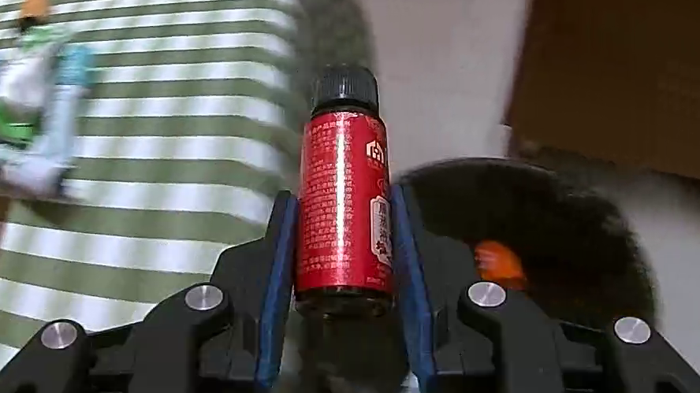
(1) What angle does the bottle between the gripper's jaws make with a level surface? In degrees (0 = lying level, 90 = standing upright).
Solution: 5 degrees
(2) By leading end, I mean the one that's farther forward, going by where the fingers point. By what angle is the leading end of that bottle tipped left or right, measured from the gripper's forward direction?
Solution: 0 degrees
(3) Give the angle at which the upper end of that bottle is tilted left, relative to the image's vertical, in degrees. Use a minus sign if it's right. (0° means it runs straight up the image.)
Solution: 0
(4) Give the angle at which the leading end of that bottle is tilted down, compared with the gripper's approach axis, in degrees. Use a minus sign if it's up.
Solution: -29
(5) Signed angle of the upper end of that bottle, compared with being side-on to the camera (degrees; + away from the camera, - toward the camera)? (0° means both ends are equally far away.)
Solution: 36
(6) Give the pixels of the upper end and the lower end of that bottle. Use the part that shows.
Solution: column 342, row 65 and column 342, row 316
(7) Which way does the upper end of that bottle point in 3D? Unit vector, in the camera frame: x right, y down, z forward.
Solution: [-0.01, -0.84, 0.54]
